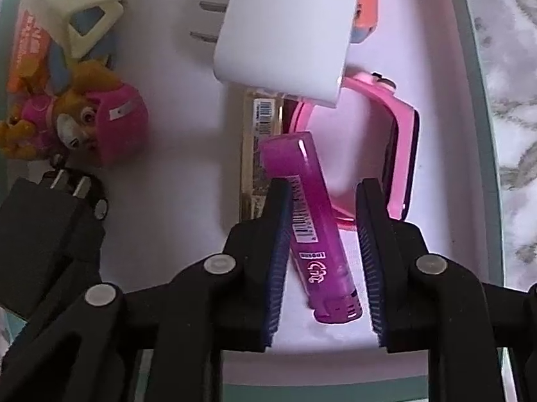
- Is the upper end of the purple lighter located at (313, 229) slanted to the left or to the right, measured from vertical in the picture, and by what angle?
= to the left by 14 degrees
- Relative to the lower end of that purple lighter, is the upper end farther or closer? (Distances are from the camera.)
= closer
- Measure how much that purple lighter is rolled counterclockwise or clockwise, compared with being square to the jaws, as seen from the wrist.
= counterclockwise by 12 degrees
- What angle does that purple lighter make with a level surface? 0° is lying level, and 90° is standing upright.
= 19 degrees
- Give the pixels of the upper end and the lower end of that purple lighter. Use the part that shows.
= (289, 131) and (338, 325)
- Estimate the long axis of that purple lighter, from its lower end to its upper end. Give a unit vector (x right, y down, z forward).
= (-0.24, -0.90, -0.36)
